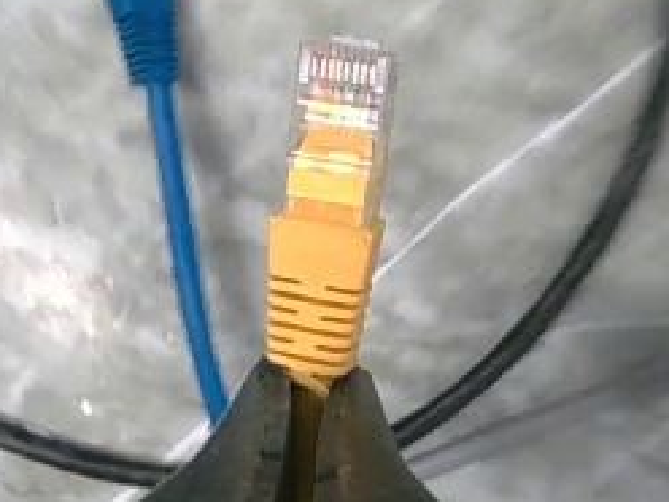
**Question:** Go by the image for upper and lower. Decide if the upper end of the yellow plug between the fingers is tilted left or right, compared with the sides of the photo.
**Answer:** right

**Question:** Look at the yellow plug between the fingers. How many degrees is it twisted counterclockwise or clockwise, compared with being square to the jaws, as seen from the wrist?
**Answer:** clockwise by 12°

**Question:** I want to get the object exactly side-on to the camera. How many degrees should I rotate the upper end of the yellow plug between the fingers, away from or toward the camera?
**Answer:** turn it away from the camera by 3°

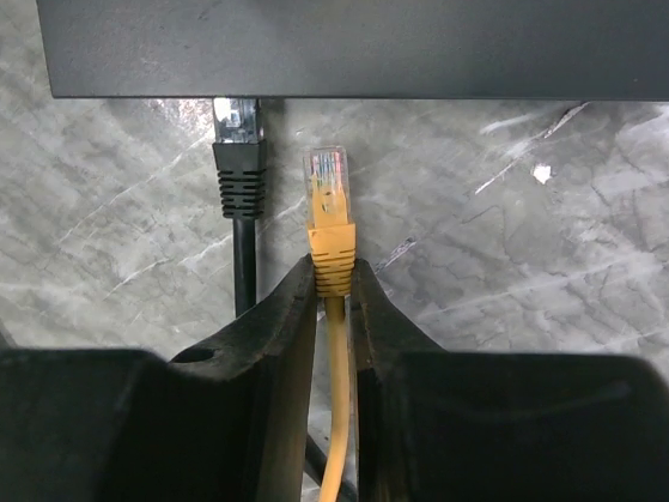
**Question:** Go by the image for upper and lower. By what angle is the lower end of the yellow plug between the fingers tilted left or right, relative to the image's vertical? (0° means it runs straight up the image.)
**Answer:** right by 3°

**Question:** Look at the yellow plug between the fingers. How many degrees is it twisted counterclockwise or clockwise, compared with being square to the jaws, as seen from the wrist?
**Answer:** counterclockwise by 2°

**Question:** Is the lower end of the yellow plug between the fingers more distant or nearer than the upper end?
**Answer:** more distant

